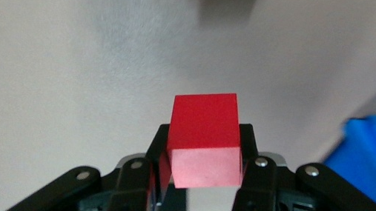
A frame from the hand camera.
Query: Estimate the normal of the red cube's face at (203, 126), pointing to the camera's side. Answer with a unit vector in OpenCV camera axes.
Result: (-0.11, -0.72, -0.69)
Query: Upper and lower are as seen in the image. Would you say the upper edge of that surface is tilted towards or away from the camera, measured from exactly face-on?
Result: away
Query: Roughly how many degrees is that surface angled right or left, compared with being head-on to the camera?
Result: 6 degrees left
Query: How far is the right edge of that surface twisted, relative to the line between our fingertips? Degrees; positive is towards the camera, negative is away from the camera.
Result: 2
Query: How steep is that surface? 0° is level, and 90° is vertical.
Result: 82 degrees
